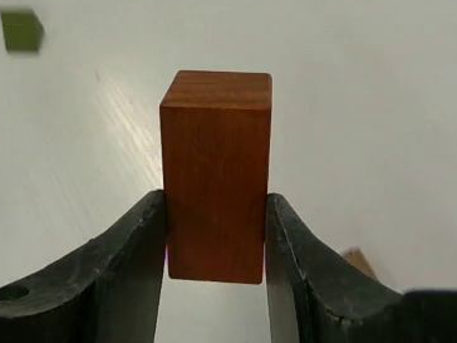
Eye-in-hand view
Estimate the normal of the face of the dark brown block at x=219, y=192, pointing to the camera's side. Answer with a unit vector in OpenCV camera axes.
(-0.06, 0.46, -0.89)

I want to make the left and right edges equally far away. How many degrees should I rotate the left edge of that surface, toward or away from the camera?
turn it 5° toward the camera

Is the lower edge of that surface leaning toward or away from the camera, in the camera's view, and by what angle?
30° away

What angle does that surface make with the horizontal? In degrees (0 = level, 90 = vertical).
44°

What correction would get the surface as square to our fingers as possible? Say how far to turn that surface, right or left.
turn it 3° right

